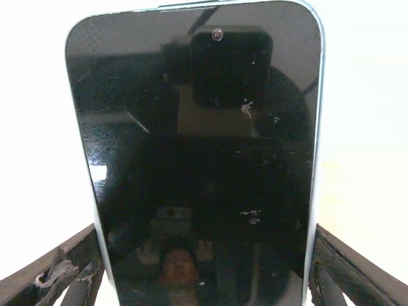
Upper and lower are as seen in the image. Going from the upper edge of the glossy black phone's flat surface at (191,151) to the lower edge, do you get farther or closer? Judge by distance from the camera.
farther
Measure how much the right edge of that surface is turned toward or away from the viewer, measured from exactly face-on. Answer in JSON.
{"direction": "toward", "degrees": 7}
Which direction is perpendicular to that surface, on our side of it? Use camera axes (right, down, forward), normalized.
(-0.07, 0.22, -0.97)
